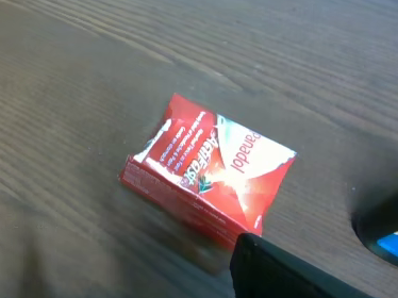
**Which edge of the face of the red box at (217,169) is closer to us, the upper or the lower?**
Lower

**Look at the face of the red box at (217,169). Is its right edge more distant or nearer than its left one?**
More distant

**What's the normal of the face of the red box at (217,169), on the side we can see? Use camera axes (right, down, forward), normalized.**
(0.33, -0.45, -0.83)

